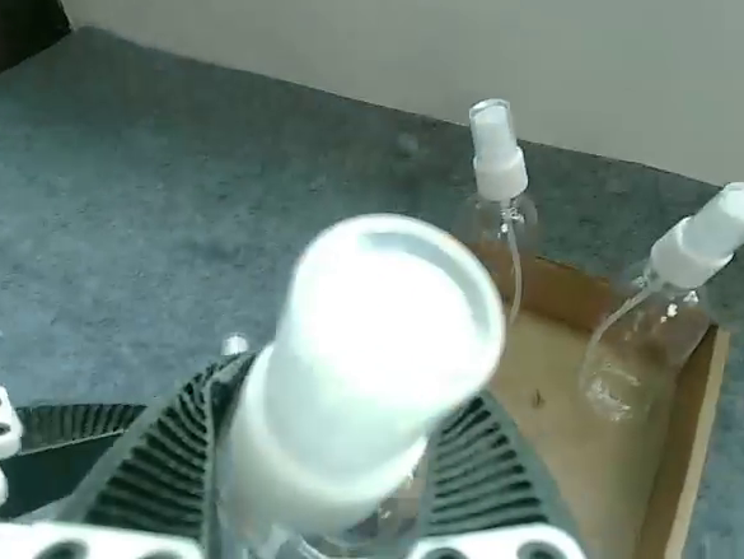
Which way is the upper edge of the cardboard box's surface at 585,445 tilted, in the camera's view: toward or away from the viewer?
away
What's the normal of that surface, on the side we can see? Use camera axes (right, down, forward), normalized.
[-0.08, -0.62, -0.78]
